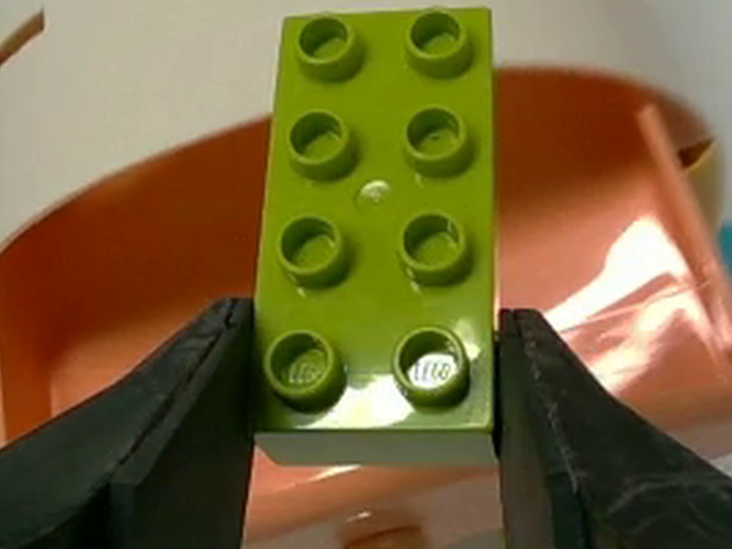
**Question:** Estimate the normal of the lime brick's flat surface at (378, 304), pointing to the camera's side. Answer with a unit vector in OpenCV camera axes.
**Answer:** (-0.13, -0.40, -0.91)

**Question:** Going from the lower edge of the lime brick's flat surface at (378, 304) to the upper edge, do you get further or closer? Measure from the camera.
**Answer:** further

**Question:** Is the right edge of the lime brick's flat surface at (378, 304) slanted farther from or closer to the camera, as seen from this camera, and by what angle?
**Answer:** closer to the camera by 7°

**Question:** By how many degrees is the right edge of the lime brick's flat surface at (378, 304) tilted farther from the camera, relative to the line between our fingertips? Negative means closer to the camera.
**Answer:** -4

